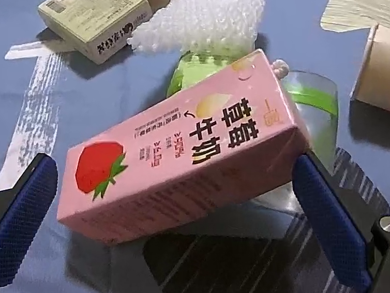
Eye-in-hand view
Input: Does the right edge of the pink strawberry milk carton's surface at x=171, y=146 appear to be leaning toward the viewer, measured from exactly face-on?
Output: yes
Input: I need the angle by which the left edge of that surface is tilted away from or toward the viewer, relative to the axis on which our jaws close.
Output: away from the viewer by 32°
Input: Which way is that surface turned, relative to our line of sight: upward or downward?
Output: upward
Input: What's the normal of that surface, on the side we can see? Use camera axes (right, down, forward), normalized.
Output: x=-0.48, y=-0.49, z=-0.73
